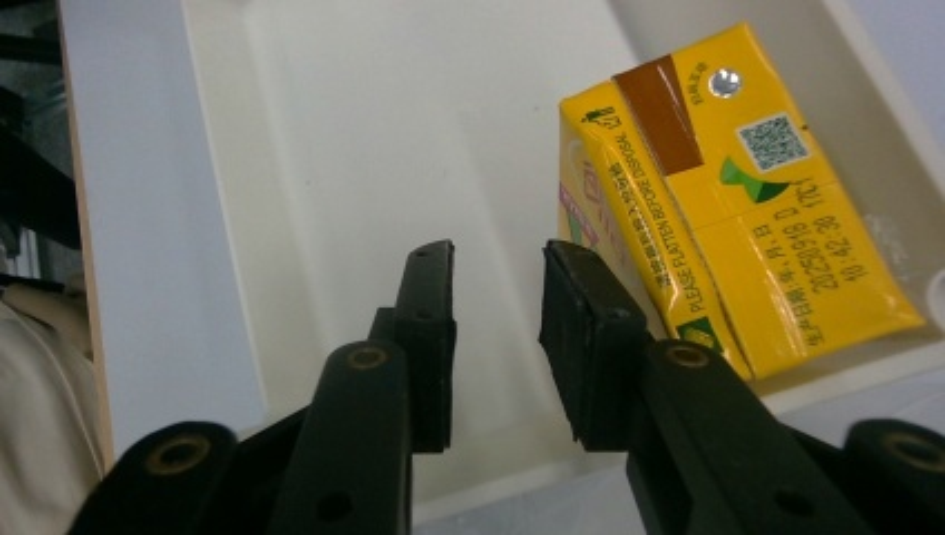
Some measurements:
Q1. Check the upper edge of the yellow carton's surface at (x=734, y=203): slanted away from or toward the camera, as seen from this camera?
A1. away

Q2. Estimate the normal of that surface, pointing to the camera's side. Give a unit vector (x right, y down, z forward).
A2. (-0.19, -0.21, -0.96)

